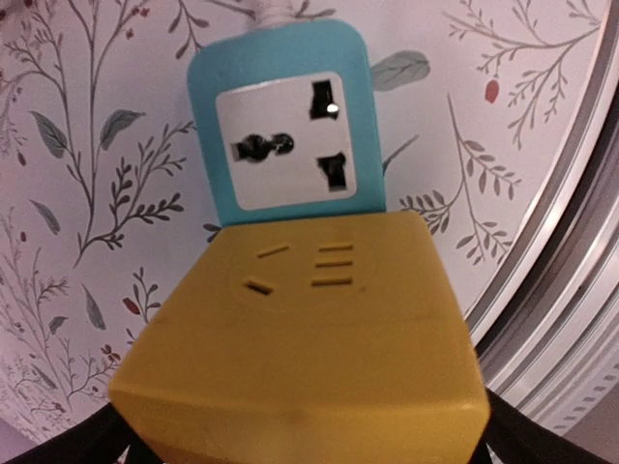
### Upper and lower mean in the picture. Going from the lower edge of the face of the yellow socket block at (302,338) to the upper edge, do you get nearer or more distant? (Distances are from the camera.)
more distant

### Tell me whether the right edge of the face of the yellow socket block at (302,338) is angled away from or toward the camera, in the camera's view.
toward

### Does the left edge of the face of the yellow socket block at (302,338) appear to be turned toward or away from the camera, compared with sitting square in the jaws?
away

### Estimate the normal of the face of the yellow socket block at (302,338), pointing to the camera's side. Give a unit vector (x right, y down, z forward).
x=-0.15, y=-0.89, z=-0.43

